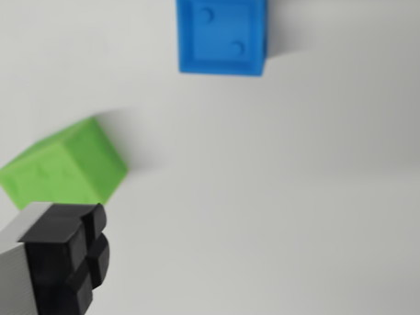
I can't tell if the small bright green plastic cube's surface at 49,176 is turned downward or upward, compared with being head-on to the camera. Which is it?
downward
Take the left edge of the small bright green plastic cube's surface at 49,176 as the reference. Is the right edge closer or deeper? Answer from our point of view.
closer
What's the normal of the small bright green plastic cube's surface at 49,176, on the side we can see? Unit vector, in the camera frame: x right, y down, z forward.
(-0.19, 0.38, -0.91)
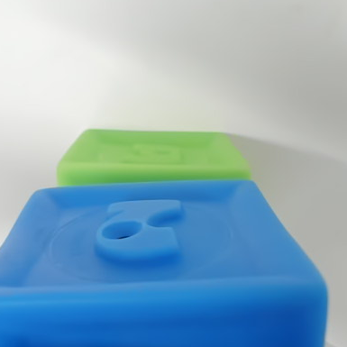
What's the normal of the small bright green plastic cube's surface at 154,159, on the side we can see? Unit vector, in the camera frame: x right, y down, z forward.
(0.05, -0.96, -0.28)
